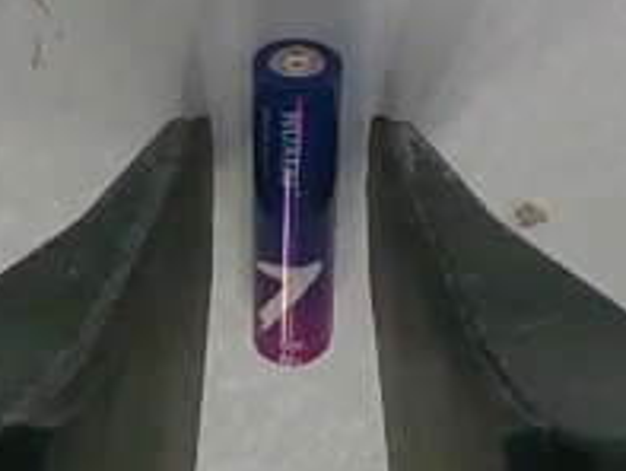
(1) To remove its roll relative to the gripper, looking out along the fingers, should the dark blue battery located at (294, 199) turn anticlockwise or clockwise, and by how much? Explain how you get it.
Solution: Ends: upper (300, 39); lower (288, 363)
Axis, lower to upper (right, down, forward): [0.04, -0.86, -0.50]
Fingers: [-0.01, -0.88, 0.48]
Result: Turn it anticlockwise by 3°
